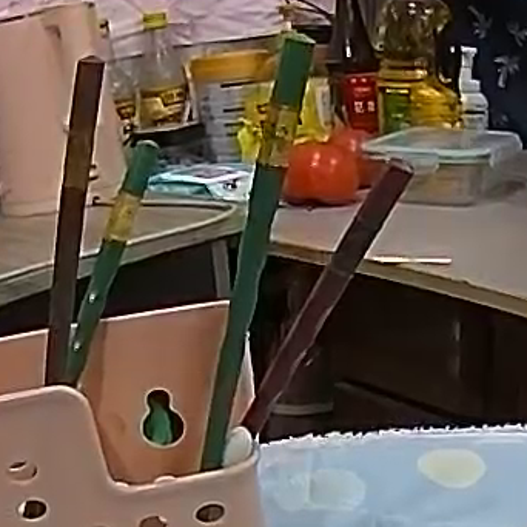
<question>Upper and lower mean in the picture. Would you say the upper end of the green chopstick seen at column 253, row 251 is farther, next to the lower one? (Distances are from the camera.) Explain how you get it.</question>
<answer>Ends: upper column 302, row 35; lower column 207, row 471
Axis, lower to upper (right, down, forward): (0.20, -0.92, -0.34)
Result: No</answer>
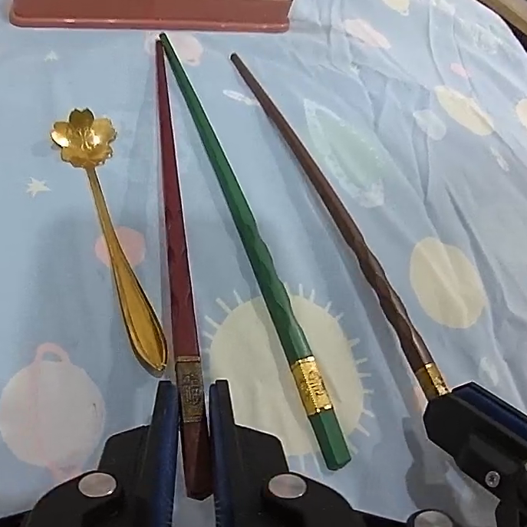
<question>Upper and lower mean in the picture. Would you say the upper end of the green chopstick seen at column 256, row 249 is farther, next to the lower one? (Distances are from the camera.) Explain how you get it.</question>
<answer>Ends: upper column 160, row 34; lower column 342, row 468
Axis, lower to upper (right, down, forward): (-0.35, -0.83, 0.43)
Result: Yes</answer>
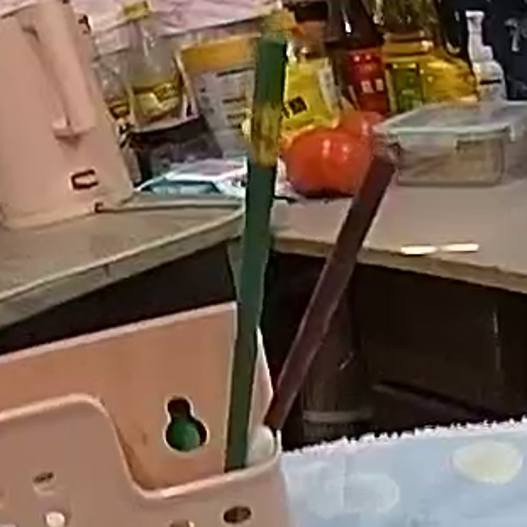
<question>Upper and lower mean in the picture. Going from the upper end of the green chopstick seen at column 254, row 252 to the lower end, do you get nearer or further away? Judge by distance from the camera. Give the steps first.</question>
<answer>Ends: lower column 233, row 472; upper column 272, row 35
Axis, upper to lower (right, down, forward): (-0.10, 0.93, 0.35)
Result: Further away</answer>
